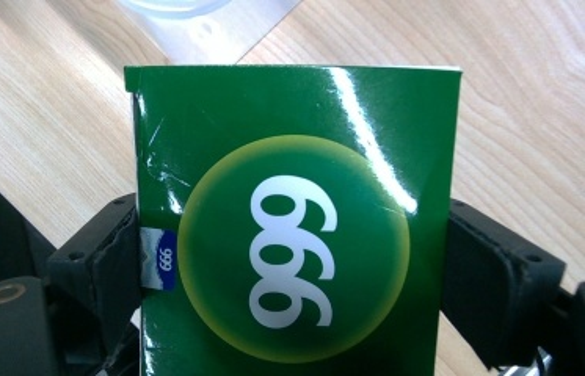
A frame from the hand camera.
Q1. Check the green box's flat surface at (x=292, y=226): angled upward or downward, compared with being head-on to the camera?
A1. Down.

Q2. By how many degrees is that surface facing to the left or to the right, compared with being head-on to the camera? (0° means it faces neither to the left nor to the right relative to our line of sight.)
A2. Right by 5 degrees.

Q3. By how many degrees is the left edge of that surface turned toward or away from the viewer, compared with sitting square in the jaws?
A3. Away by 3 degrees.

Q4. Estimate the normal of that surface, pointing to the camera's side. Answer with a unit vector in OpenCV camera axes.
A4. x=0.08, y=0.13, z=-0.99

